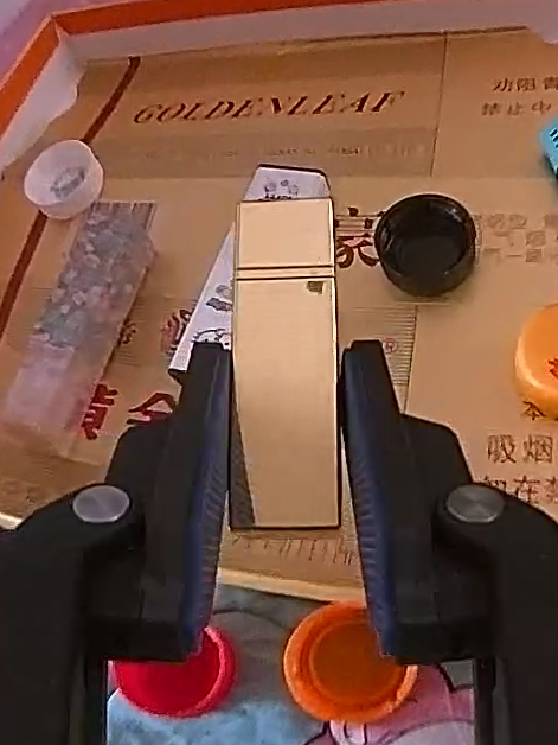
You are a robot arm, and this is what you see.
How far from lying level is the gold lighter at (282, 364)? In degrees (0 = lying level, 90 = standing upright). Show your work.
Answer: Ends: upper (282, 197); lower (283, 530)
Axis, lower to upper (right, down, forward): (0.00, -0.96, 0.27)
Up: (-0.26, -0.47, -0.84)
Result: 13 degrees
